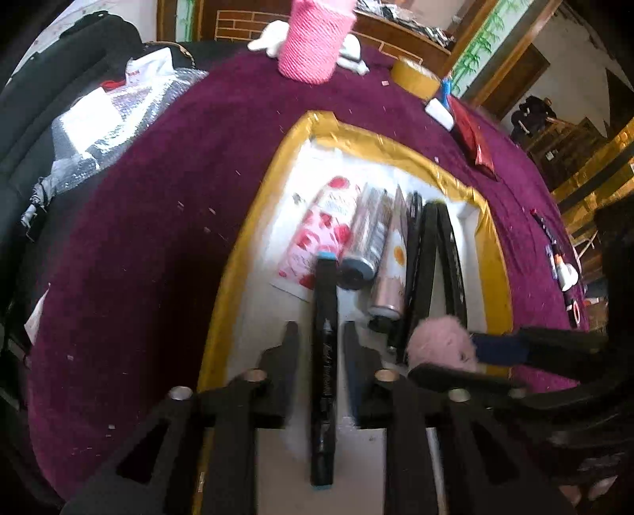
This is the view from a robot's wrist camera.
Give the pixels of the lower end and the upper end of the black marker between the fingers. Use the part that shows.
[321, 487] and [325, 253]

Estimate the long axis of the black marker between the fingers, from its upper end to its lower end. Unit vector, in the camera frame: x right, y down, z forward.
(-0.02, 0.91, -0.41)

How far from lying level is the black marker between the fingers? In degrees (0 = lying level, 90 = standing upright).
1 deg.

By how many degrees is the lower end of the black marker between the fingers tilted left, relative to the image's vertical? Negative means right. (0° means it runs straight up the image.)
1

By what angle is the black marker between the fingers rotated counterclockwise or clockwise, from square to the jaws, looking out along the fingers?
Clockwise by 1 deg.

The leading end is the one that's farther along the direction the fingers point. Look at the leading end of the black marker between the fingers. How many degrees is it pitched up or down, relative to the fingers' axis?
Up by 53 deg.

